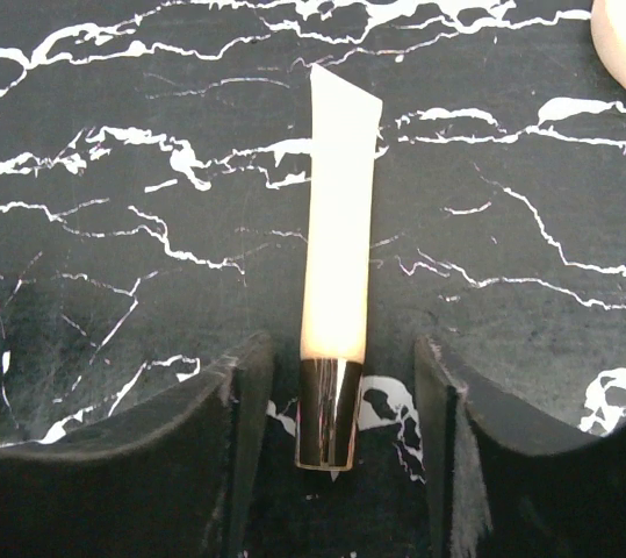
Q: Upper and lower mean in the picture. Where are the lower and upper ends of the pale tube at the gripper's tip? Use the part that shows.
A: (326, 470) and (347, 67)
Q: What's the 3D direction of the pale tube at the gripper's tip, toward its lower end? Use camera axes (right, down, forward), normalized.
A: [-0.06, 0.93, -0.35]
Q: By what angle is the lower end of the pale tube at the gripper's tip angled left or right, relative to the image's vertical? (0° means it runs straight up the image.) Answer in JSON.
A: {"direction": "left", "degrees": 3}
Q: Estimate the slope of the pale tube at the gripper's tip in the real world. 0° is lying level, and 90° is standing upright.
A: 2°
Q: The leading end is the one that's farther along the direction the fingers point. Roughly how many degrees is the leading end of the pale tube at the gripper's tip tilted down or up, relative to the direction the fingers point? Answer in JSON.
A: {"direction": "up", "degrees": 20}
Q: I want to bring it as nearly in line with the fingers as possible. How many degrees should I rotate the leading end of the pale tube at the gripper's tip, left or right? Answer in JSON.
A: {"turn": "left", "degrees": 2}
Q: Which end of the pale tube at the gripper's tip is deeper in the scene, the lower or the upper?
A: the upper end
